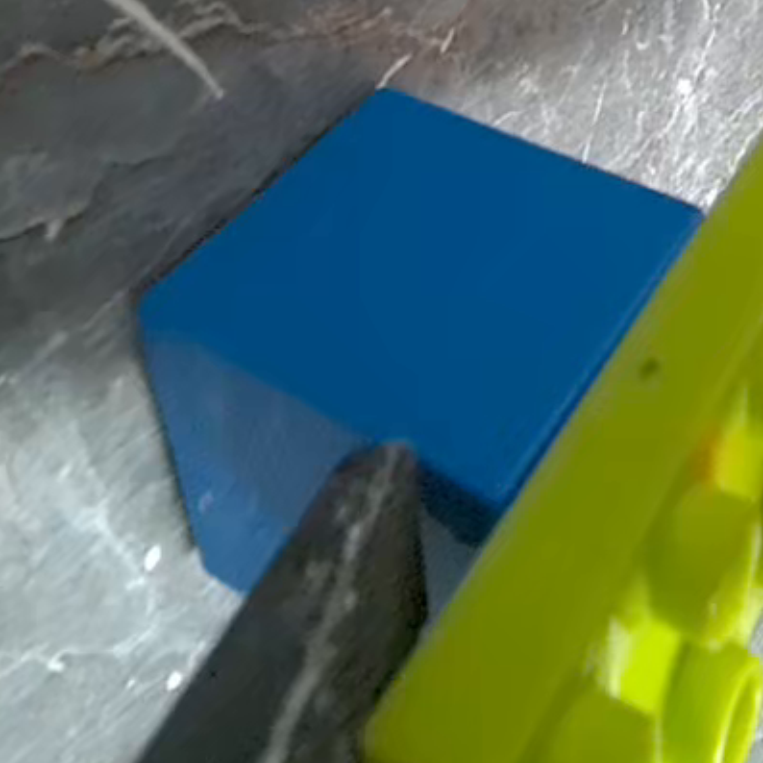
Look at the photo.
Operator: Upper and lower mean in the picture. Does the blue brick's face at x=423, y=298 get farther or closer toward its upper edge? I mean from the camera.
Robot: Farther
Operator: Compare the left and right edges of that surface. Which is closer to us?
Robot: The right edge
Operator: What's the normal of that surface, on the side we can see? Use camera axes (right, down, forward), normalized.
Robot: (-0.15, -0.66, -0.73)
